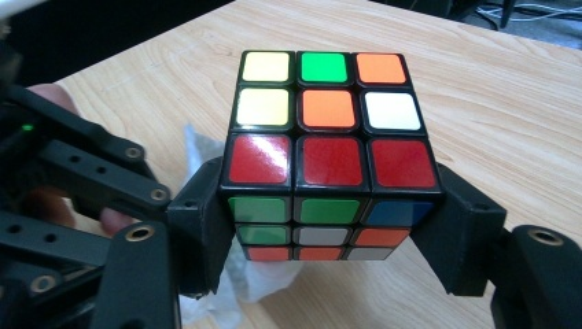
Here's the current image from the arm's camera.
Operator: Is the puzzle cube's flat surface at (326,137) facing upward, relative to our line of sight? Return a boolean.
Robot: true
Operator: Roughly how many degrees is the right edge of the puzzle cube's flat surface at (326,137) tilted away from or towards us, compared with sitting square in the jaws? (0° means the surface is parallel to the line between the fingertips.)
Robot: 0 degrees
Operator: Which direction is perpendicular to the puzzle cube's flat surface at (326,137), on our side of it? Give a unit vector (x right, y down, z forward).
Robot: [0.02, -0.52, -0.85]
